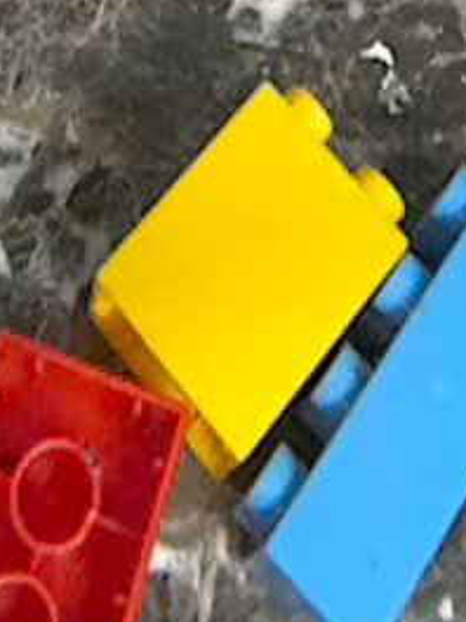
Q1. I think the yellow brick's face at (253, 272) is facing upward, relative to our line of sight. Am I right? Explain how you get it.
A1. Normal (right, down, forward): x=0.11, y=-0.16, z=-0.98
Result: Yes

